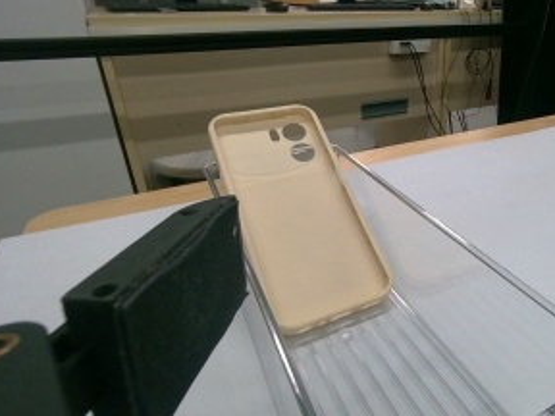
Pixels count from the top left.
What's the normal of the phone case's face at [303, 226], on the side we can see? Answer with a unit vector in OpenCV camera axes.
x=-0.04, y=-0.51, z=-0.86
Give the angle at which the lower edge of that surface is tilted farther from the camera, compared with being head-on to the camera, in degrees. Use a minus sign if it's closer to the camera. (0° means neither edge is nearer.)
-28
